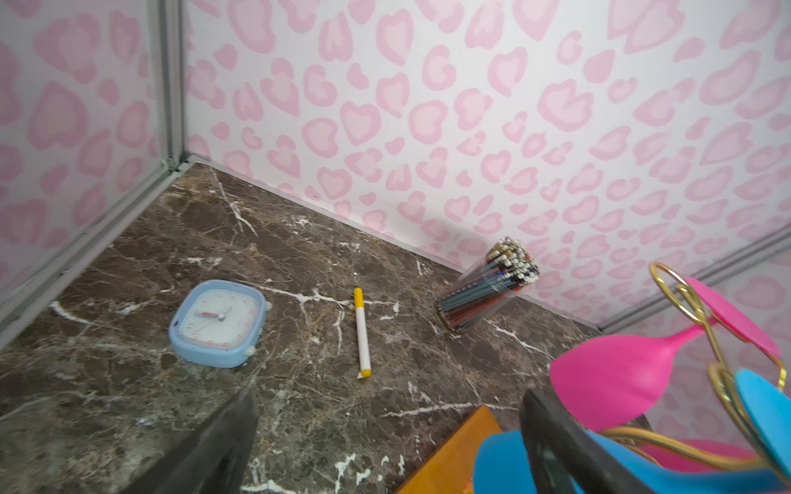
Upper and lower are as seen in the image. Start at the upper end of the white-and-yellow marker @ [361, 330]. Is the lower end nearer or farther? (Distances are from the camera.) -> Nearer
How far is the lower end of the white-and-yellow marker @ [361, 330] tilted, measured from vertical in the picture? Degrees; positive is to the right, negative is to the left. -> 6
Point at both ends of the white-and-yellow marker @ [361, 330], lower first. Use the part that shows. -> [366, 377] and [357, 287]
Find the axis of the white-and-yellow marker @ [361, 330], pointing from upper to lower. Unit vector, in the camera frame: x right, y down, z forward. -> x=0.18, y=0.76, z=-0.63
